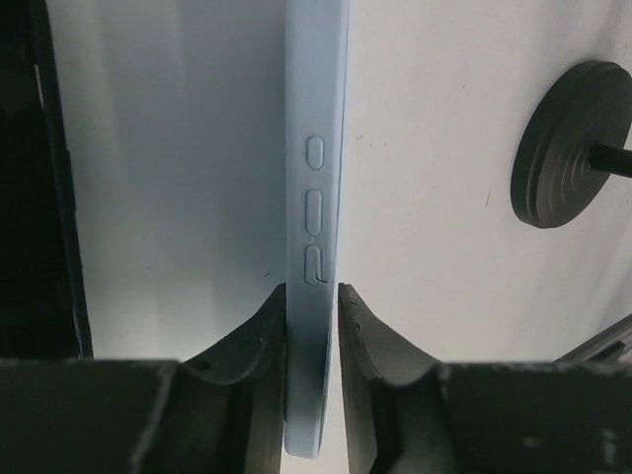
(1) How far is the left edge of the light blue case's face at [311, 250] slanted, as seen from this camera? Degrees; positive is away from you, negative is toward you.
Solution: -1
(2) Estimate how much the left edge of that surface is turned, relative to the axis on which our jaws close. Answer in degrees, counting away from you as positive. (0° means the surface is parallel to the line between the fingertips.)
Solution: -2
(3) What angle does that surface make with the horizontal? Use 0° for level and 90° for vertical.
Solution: 31°
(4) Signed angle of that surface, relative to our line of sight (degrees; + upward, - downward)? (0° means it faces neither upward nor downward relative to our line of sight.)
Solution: -23
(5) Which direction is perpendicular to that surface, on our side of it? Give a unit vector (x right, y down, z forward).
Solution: [0.03, 0.35, -0.94]
